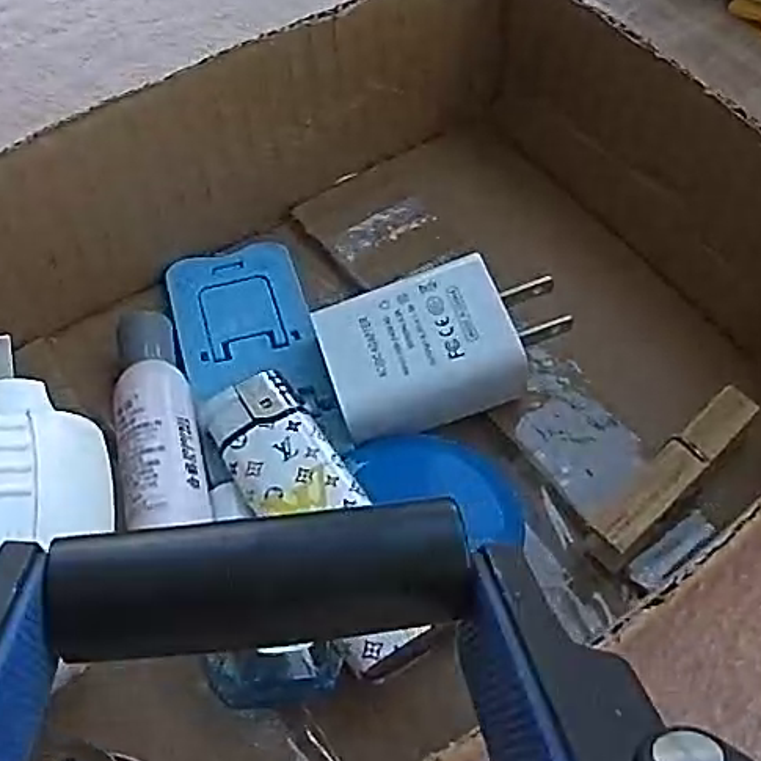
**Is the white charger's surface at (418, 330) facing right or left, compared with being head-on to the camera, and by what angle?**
left by 7°

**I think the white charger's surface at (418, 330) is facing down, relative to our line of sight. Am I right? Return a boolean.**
false

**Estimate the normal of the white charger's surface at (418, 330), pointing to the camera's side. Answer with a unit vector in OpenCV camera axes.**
x=-0.13, y=-0.46, z=-0.88

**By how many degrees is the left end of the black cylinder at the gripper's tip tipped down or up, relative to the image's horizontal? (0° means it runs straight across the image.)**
down by 7°

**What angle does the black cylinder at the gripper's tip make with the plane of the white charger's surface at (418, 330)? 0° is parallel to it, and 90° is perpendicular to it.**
13°

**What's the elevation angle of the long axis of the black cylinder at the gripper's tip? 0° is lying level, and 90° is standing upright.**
1°

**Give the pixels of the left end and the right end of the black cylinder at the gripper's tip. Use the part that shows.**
(45, 611) and (470, 559)

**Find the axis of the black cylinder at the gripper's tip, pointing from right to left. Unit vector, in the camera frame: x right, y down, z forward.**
x=-0.98, y=0.12, z=-0.16

